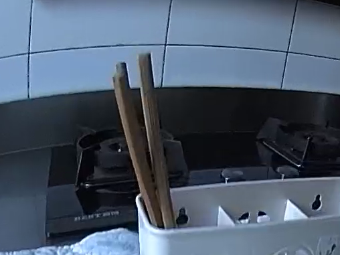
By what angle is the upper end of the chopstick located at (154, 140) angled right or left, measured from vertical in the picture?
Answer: 9° left.
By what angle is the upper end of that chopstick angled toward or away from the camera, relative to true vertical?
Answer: 2° toward.
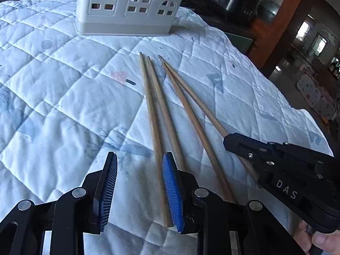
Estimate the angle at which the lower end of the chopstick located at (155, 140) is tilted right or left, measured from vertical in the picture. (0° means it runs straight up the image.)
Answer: 9° right.
